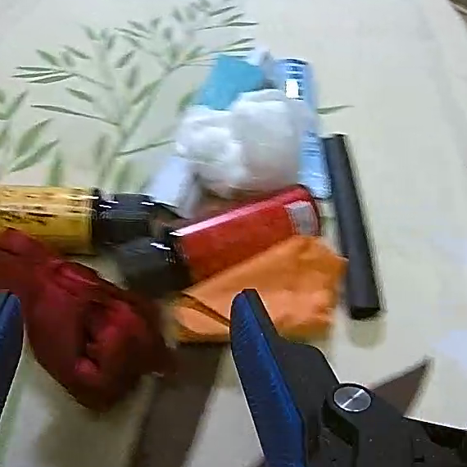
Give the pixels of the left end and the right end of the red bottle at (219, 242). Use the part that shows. (123, 280) and (314, 201)
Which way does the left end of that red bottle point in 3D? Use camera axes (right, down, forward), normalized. (-0.88, 0.37, -0.29)
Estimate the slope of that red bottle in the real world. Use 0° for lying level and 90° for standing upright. 5 degrees
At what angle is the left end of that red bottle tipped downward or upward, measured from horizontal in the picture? downward by 23 degrees
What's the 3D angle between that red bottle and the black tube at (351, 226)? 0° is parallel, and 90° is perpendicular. 62 degrees
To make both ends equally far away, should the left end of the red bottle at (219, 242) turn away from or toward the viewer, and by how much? turn it away from the viewer by 16 degrees
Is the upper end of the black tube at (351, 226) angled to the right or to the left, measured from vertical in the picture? to the left
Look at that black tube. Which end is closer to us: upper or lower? the lower end
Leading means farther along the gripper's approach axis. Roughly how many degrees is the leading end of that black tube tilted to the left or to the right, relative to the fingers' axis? to the right by 9 degrees
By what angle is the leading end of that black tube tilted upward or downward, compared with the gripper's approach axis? upward by 30 degrees
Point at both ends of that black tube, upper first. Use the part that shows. (331, 134) and (367, 318)
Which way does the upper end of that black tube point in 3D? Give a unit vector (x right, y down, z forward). (0.00, -0.77, 0.63)
